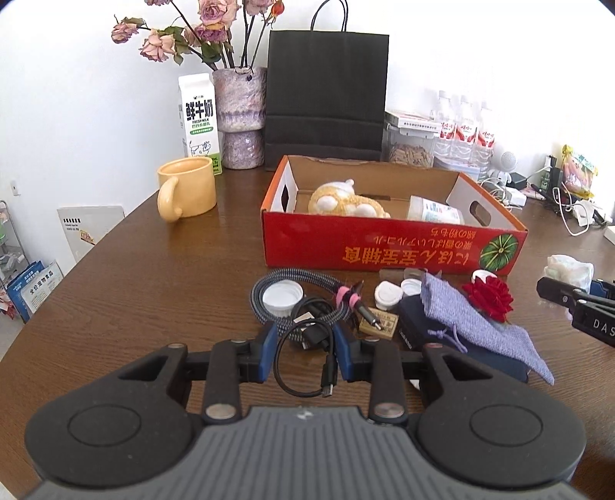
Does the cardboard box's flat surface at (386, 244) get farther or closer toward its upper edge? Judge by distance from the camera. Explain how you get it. Normal (right, down, forward): x=-0.04, y=0.58, z=-0.81
Result: Closer.
